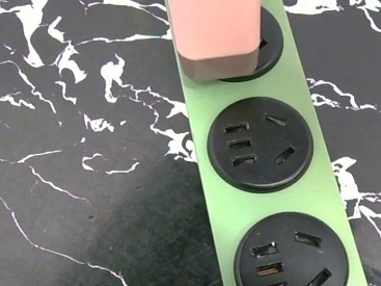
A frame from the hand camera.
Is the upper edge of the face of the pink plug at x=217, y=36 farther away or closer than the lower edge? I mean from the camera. Closer
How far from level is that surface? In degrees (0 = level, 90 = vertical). 83 deg
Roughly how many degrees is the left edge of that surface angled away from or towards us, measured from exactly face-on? Towards by 7 deg
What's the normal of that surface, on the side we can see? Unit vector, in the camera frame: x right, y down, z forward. [0.07, 0.79, -0.61]
